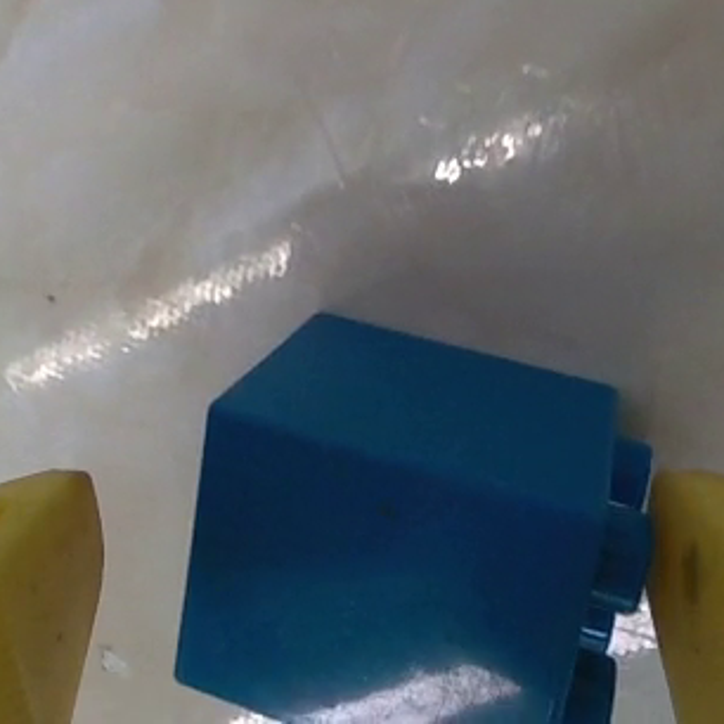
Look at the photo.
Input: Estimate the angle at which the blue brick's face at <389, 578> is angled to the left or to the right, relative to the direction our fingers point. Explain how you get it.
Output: Normal (right, down, forward): x=-0.27, y=0.31, z=-0.91
Fingers: x=0.00, y=-0.61, z=0.79
Result: 16 degrees left
